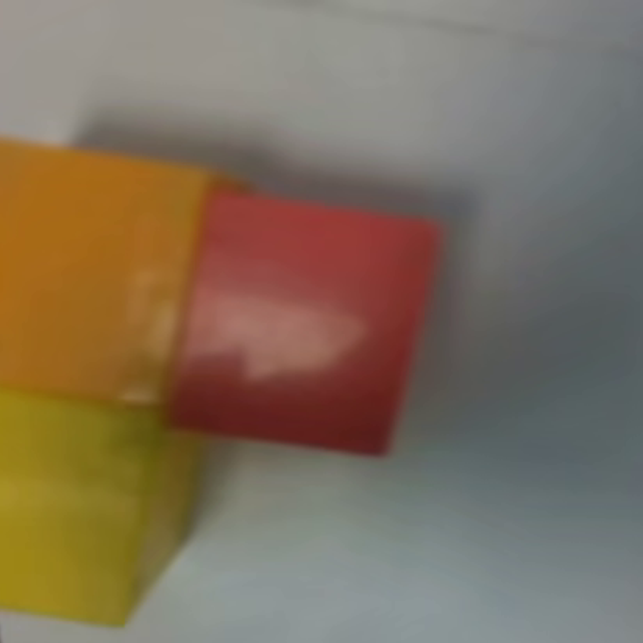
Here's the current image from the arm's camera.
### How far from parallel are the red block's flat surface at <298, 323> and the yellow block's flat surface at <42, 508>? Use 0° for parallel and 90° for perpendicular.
3 degrees.

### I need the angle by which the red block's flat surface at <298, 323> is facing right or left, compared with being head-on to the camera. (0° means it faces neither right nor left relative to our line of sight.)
Left by 4 degrees.

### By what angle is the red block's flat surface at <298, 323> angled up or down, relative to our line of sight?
Down by 3 degrees.

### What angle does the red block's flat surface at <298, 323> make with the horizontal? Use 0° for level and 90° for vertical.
3 degrees.

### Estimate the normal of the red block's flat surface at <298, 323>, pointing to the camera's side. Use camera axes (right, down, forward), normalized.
x=-0.04, y=0.06, z=-1.00

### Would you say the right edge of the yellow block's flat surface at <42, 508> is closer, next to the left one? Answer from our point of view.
Yes.

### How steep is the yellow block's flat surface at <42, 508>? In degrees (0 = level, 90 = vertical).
3 degrees.

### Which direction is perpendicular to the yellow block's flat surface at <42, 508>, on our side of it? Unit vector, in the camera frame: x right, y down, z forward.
x=-0.08, y=0.02, z=-1.00

